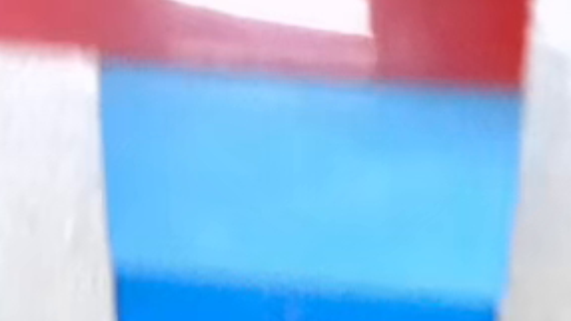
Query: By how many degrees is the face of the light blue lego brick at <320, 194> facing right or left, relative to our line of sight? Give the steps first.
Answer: Normal (right, down, forward): x=-0.11, y=0.61, z=-0.78
Result: 6° left
